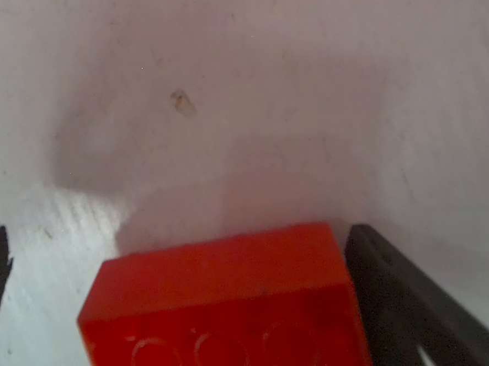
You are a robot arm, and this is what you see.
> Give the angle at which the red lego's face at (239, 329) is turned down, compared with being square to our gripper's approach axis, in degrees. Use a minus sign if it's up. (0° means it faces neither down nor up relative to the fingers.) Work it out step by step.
Normal (right, down, forward): [0.06, 0.39, -0.92]
Fingers: [-0.15, -0.73, 0.66]
Result: -25
